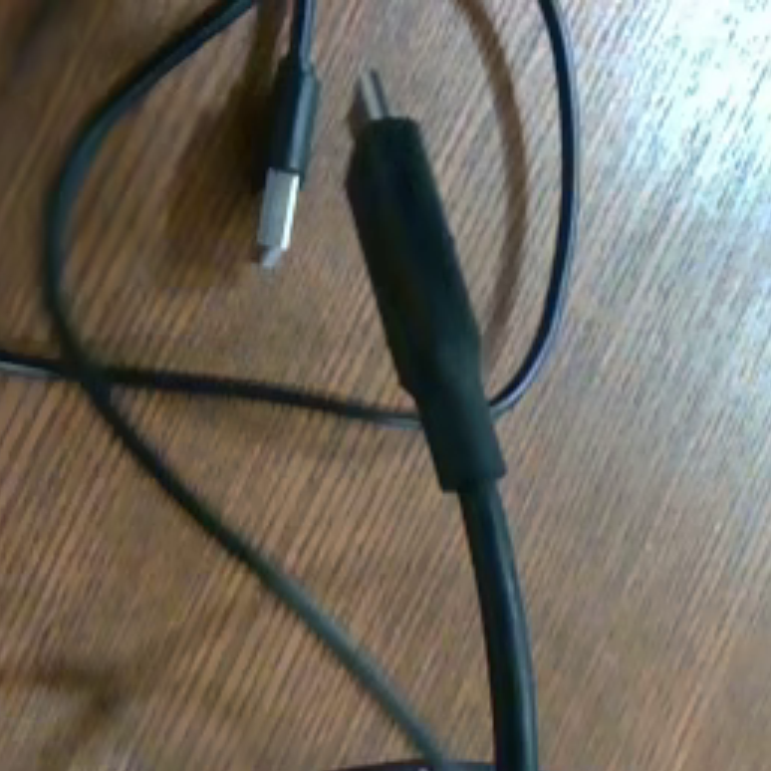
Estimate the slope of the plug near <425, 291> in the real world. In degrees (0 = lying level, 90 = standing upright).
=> 20 degrees.
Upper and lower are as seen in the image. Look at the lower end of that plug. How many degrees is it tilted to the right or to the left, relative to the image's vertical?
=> To the right by 15 degrees.
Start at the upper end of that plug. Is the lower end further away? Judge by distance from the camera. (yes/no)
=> No.
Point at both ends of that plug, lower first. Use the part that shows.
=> <477, 487> and <367, 73>
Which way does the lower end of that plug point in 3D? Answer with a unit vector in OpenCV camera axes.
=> x=0.23, y=0.93, z=-0.28
